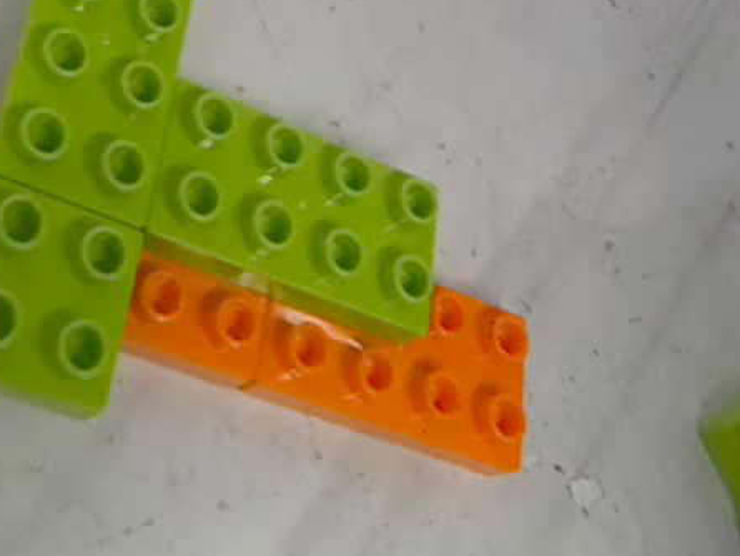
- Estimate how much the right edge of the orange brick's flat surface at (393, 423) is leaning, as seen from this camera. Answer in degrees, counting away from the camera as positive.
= 34
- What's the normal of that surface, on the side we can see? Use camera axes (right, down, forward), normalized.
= [0.54, -0.16, -0.82]
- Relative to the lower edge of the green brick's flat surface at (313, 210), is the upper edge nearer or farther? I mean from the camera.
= Farther.
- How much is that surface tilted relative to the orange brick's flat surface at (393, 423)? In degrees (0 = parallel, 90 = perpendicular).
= 3°.
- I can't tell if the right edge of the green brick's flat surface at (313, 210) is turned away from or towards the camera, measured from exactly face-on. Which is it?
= Away from the camera.
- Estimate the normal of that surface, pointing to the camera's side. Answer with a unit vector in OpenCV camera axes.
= [0.57, -0.20, -0.80]
